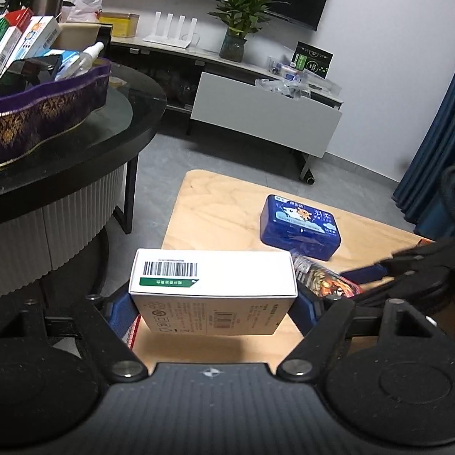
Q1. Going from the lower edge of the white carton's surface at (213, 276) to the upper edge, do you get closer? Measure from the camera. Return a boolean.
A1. false

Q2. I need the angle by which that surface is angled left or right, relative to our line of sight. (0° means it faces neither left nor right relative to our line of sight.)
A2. 1 degree right

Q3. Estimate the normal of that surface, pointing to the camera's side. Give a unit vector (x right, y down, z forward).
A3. [0.05, -0.63, -0.78]

